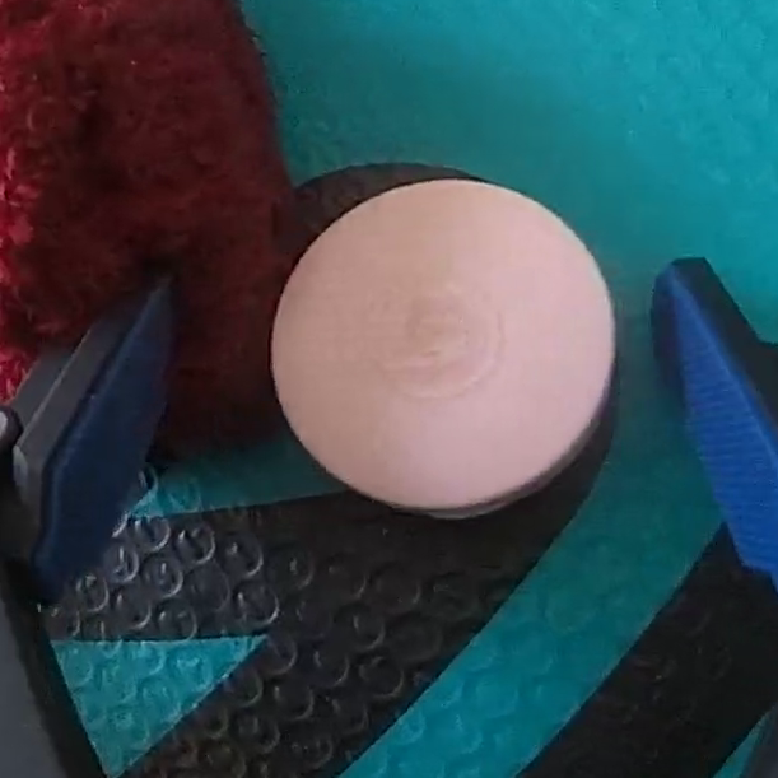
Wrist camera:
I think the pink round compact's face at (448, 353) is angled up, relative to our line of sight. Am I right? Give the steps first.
Normal (right, down, forward): x=-0.19, y=-0.12, z=-0.97
Result: Yes
